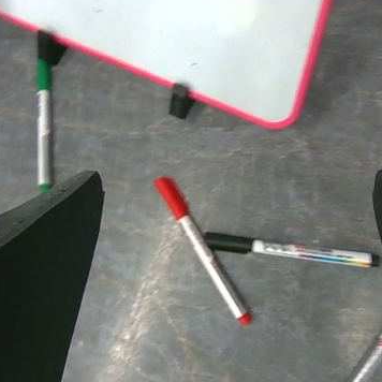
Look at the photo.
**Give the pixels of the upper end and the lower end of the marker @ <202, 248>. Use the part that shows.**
<160, 176> and <247, 324>

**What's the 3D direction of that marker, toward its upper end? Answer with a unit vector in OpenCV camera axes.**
[-0.50, -0.83, 0.25]

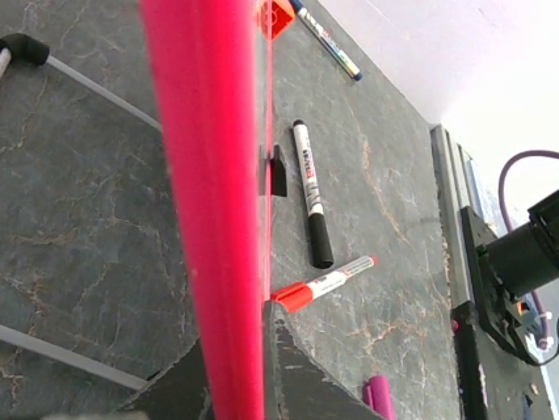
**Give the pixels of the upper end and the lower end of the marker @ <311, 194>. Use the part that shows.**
<299, 119> and <324, 268>

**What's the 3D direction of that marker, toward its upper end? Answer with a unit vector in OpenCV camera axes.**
[-0.09, -0.75, 0.66]

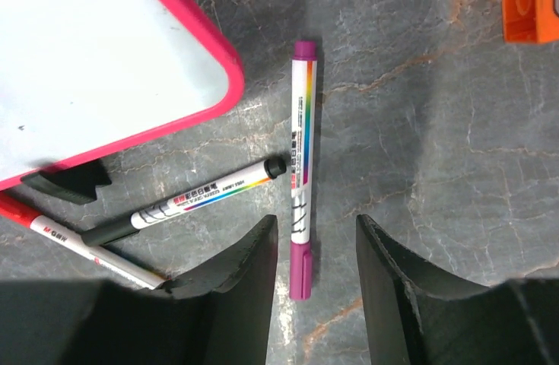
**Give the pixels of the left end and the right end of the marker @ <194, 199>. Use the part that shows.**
<84, 242> and <285, 163>

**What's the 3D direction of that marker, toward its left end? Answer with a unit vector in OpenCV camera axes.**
[-0.85, 0.32, 0.42]

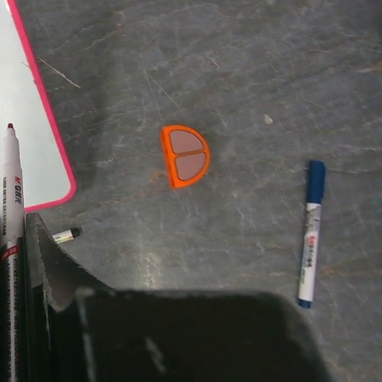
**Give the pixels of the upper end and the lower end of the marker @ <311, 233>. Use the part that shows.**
<318, 161> and <304, 308>

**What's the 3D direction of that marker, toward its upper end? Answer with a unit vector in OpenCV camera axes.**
[0.12, -0.99, 0.12]

